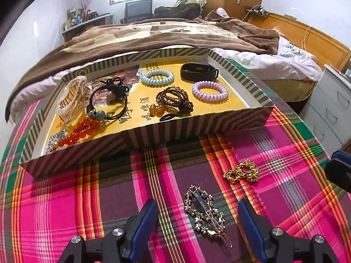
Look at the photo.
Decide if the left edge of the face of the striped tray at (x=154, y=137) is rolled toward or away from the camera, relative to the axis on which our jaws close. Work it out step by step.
Normal (right, down, forward): [0.25, 0.76, -0.60]
Line between the fingertips: [0.99, -0.01, -0.14]
Result: toward
